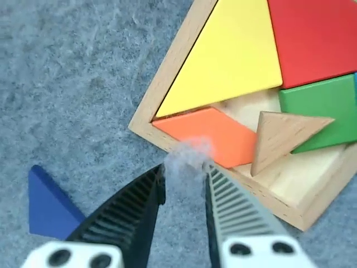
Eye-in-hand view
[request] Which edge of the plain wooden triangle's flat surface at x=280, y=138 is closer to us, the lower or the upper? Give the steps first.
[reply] Normal (right, down, forward): [-0.10, 0.27, -0.96]
Result: Upper.
